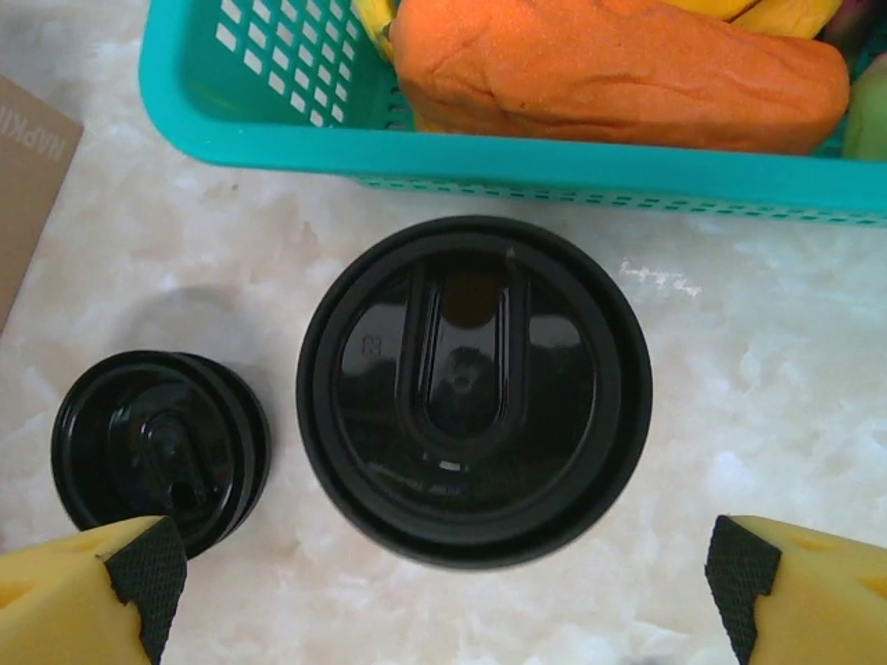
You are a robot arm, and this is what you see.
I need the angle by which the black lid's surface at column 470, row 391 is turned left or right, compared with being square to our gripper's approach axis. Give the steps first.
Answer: Normal (right, down, forward): (-0.17, -0.14, -0.98)
Fingers: (0.00, -0.43, 0.91)
Result: 12° left.
